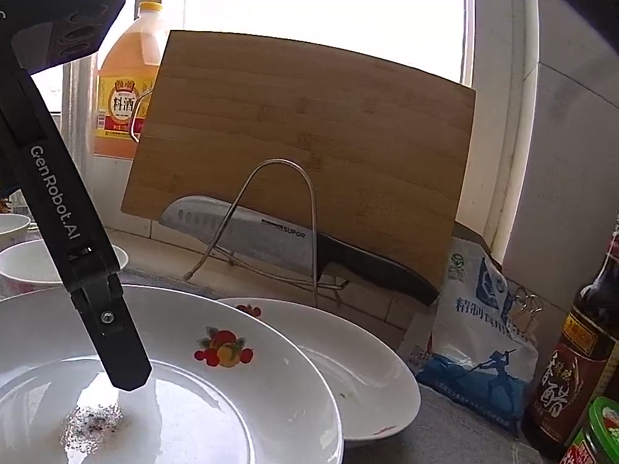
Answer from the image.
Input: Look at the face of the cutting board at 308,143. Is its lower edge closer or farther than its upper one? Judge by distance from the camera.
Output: closer
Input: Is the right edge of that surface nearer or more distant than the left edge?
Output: nearer
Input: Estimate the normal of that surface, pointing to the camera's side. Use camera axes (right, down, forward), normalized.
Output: x=-0.14, y=-0.16, z=-0.98
